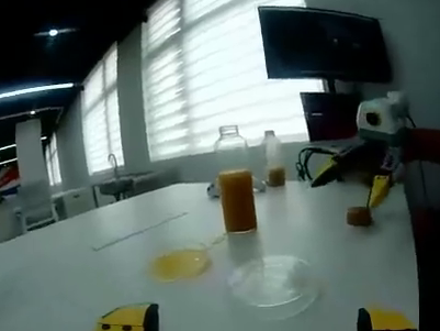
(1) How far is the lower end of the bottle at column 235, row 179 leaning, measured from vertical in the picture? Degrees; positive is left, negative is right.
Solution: -6
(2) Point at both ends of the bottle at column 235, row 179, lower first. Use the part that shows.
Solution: column 240, row 232 and column 230, row 125
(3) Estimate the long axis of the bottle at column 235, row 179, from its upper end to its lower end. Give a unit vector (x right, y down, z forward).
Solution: (0.10, 0.99, 0.02)
